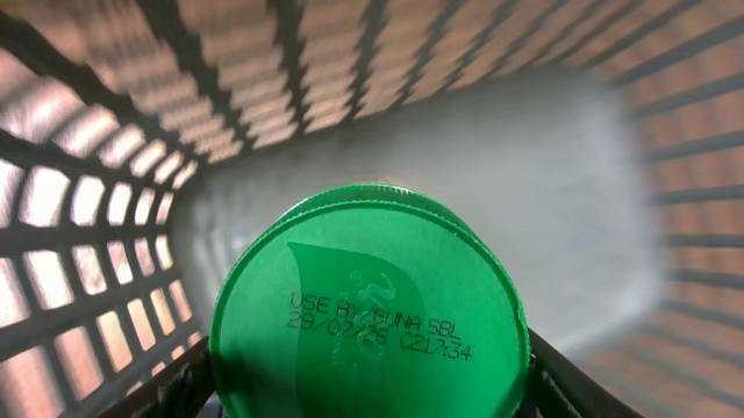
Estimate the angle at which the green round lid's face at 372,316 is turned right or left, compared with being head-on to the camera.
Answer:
3° left
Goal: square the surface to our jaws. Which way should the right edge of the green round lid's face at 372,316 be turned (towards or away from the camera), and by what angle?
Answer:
Turn it 2° away from the camera
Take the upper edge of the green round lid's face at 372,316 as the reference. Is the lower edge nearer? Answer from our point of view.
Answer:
No
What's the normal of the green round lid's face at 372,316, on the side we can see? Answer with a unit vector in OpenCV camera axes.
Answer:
[-0.04, 0.11, -0.99]
